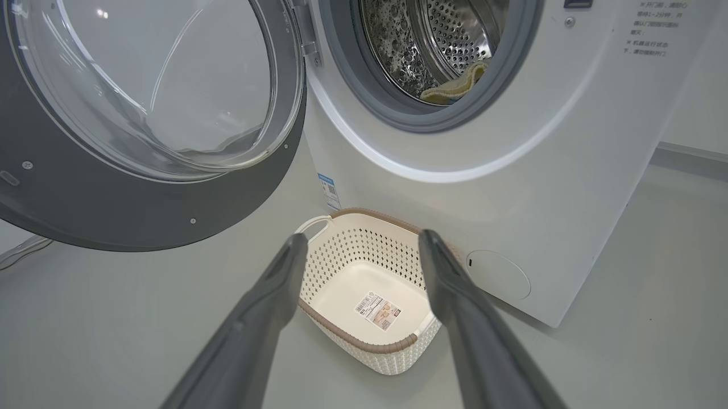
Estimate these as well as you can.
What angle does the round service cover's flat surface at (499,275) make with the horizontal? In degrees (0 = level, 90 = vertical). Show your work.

Normal (right, down, forward): [-0.69, 0.55, -0.48]
Up: [-0.15, -0.78, -0.60]
Result: 88°.

